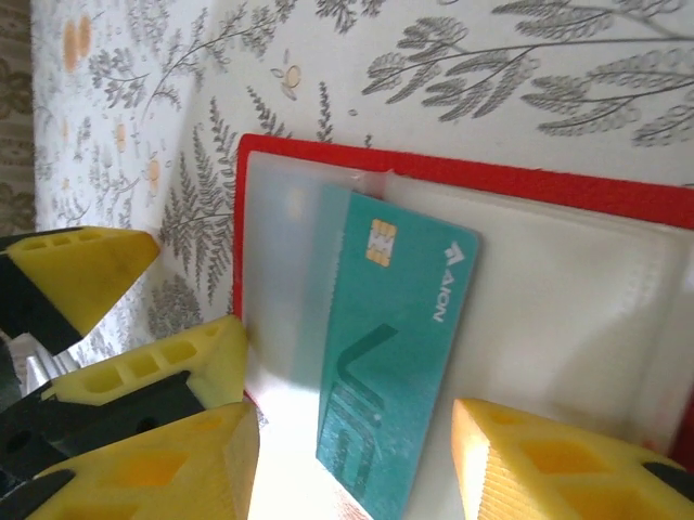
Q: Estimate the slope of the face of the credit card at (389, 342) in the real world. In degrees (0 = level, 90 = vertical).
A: 1°
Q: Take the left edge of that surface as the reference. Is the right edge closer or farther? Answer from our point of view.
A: closer
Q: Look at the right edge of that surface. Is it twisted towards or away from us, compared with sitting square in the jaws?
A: towards us
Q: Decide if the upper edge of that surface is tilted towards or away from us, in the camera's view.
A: towards us
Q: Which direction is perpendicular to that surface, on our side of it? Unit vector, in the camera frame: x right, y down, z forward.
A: x=-0.71, y=0.08, z=-0.70
